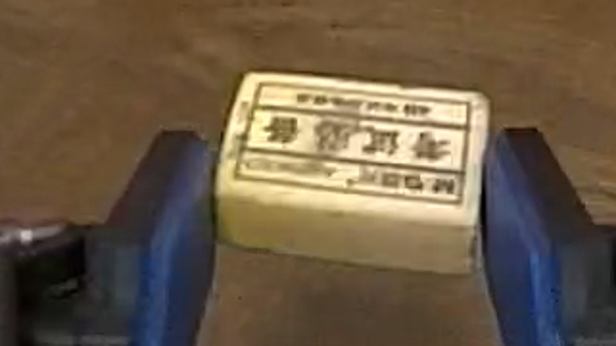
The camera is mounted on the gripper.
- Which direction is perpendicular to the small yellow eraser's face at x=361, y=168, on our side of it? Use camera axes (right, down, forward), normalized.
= x=0.00, y=-0.69, z=-0.72
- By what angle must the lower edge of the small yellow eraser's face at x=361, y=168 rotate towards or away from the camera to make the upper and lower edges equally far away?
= turn it away from the camera by 44 degrees
